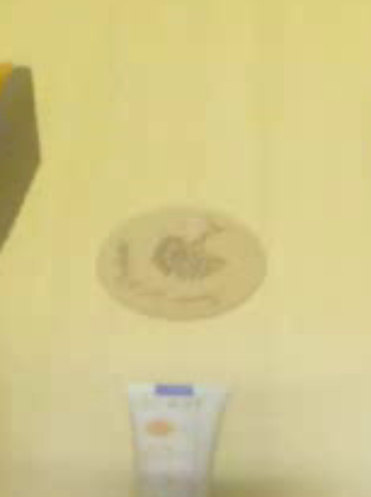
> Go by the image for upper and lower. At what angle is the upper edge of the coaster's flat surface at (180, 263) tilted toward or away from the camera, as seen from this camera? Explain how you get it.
Normal (right, down, forward): [-0.05, -0.45, -0.89]
Result: Away by 25 degrees.
